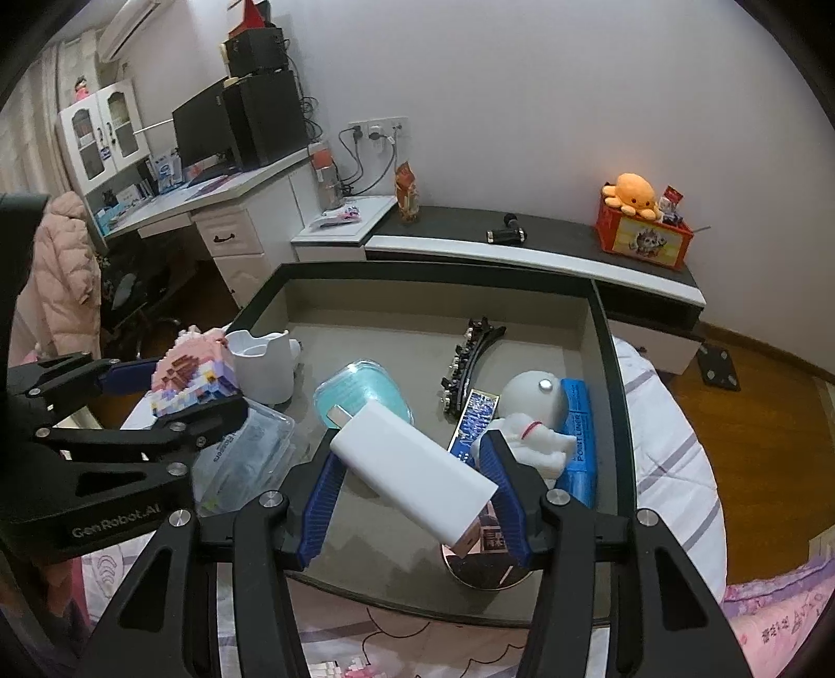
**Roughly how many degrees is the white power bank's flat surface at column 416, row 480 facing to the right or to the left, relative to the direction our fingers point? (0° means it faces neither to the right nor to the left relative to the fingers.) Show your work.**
Normal (right, down, forward): x=-0.13, y=-0.54, z=-0.83
Fingers: x=-0.02, y=-0.20, z=0.98
Result: 12° to the left.

